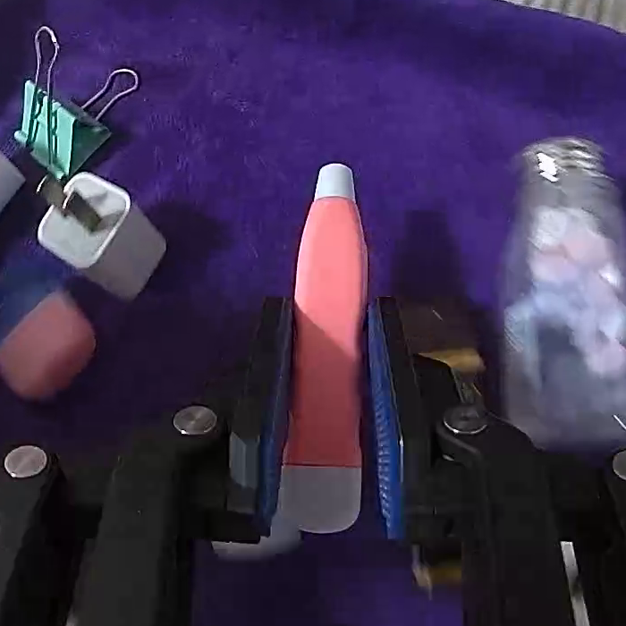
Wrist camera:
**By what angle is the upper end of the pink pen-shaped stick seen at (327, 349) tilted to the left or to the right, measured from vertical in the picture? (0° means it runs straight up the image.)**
2° right.

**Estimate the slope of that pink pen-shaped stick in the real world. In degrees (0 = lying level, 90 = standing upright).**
1°.

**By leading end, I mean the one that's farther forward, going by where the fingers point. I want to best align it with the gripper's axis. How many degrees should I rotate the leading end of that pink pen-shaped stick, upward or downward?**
Turn it 42° down.

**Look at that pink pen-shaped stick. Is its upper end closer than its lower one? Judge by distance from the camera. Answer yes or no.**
No.

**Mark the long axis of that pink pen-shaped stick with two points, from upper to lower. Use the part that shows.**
(333, 163) and (322, 533)

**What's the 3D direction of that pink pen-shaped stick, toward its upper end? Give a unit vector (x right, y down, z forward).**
(0.04, -0.95, 0.32)

